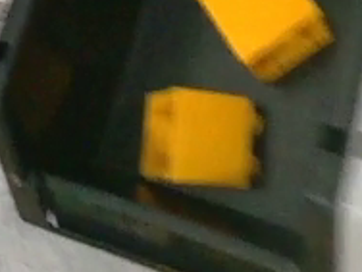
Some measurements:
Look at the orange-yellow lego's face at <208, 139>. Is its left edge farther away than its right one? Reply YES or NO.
NO

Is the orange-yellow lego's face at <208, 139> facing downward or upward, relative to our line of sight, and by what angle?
2° upward

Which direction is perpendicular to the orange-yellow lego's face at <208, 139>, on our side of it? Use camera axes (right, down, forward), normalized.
[0.32, -0.04, -0.95]

